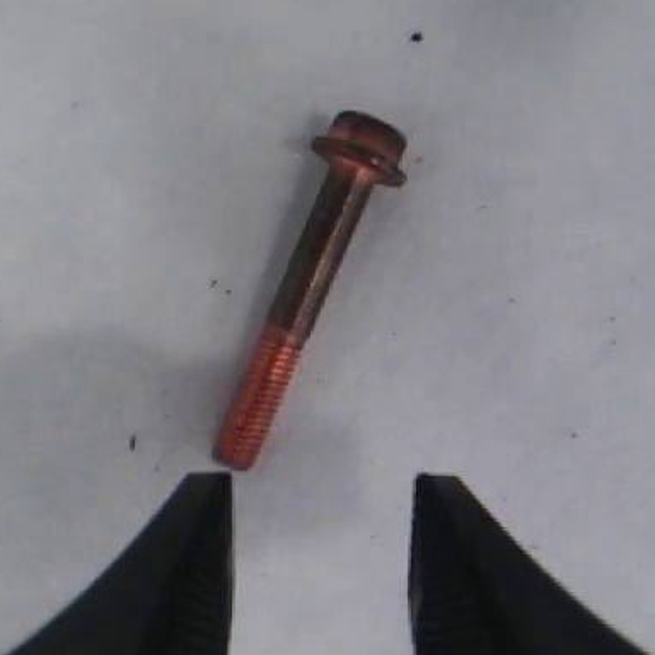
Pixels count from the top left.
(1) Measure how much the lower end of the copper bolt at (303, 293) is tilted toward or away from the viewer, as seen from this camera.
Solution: Toward the viewer by 2 degrees
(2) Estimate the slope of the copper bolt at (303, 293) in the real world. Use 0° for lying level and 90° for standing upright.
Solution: 2 degrees
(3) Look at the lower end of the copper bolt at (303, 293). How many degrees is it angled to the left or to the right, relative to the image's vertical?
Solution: To the left by 24 degrees
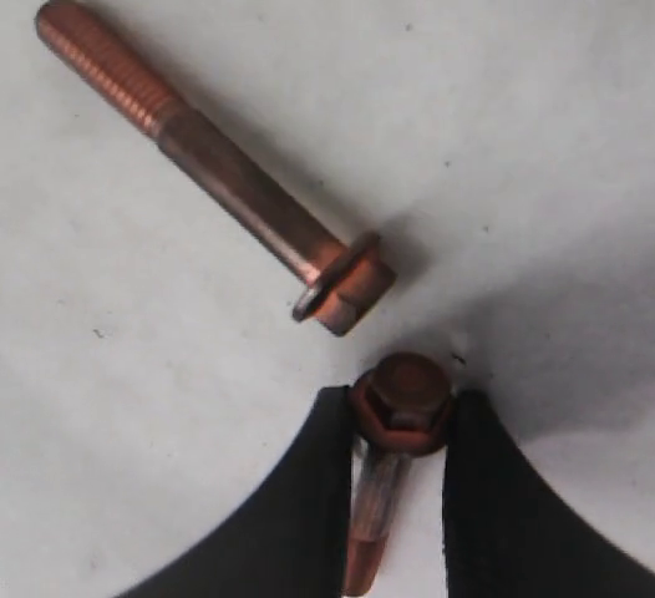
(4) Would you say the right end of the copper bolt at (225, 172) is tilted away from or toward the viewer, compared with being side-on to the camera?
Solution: Toward the viewer
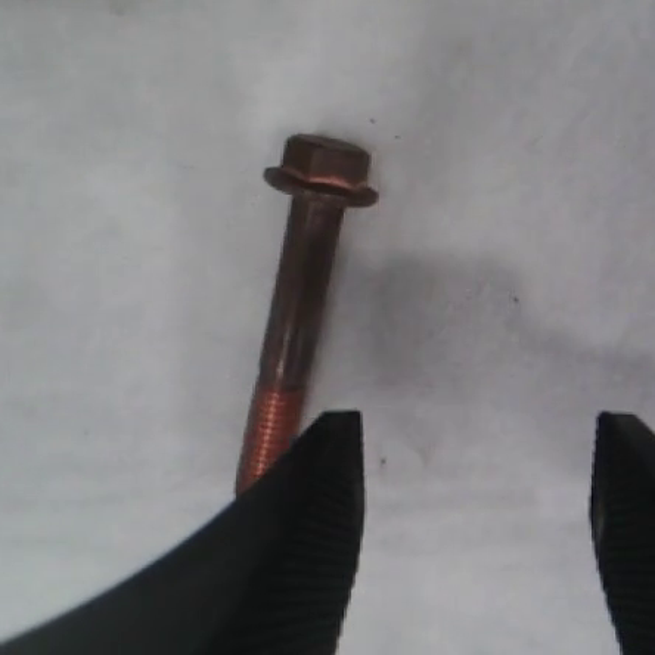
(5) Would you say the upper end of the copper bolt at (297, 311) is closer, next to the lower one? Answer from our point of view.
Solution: Yes
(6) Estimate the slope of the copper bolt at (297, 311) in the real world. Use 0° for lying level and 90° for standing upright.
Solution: 4 degrees
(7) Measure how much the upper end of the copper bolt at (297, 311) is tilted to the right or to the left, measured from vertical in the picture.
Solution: To the right by 11 degrees
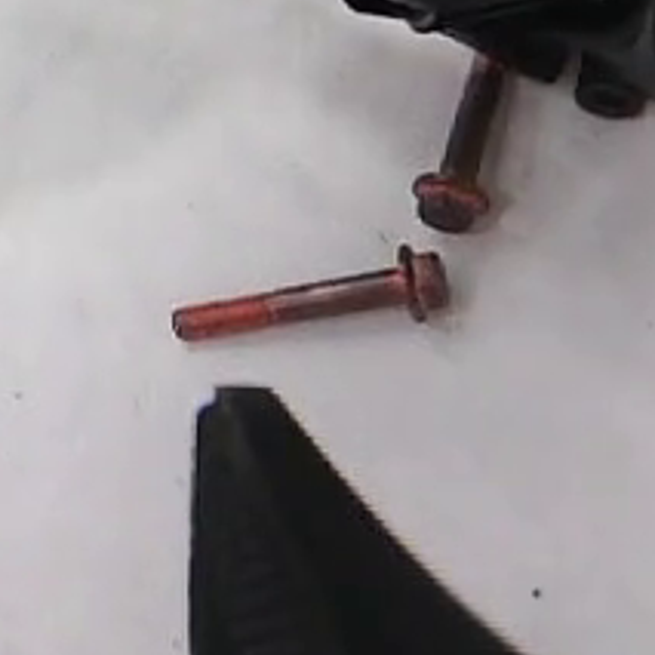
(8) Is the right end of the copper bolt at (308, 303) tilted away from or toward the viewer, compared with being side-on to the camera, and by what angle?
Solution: Toward the viewer by 12 degrees
